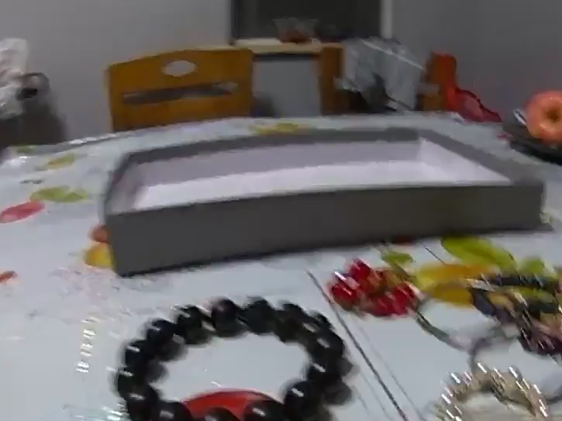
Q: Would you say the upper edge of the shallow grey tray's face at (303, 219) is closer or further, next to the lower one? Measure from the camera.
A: closer
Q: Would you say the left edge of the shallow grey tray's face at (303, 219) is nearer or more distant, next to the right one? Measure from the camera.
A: nearer
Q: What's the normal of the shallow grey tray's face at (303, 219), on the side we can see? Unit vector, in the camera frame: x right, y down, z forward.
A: (0.23, 0.35, -0.91)
